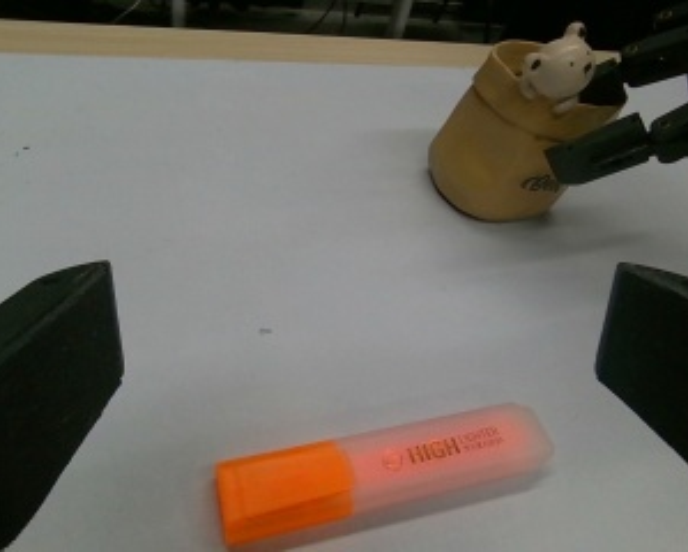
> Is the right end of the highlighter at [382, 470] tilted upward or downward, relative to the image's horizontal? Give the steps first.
Ends: right [546, 431]; left [219, 508]
Result: up
